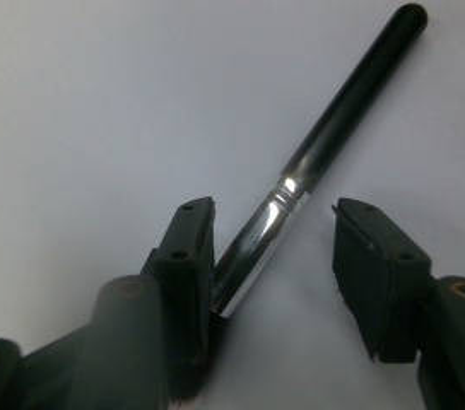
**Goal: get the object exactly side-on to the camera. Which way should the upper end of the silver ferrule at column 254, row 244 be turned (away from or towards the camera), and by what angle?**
0 degrees

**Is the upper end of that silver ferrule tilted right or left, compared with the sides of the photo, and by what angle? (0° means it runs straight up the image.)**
right by 33 degrees

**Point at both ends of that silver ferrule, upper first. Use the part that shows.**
column 296, row 181 and column 212, row 309

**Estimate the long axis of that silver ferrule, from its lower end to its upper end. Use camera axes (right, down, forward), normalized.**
[0.55, -0.83, 0.06]

